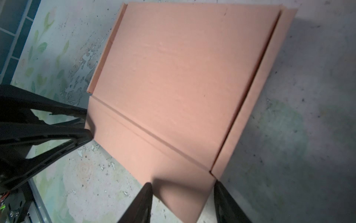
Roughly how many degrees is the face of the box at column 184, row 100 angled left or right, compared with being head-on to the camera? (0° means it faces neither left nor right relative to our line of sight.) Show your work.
Normal (right, down, forward): (-0.44, -0.16, -0.88)
Result: 24° left

